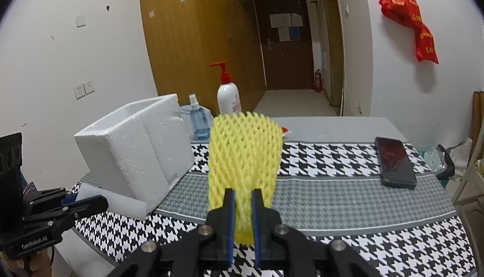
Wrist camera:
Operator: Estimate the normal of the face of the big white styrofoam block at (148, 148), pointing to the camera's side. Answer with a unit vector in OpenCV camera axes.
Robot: [0.93, 0.02, -0.36]
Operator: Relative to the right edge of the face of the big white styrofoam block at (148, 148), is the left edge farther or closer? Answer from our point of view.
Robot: closer
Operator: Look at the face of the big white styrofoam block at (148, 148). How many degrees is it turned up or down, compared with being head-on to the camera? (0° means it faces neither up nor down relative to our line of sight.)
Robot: down by 4 deg
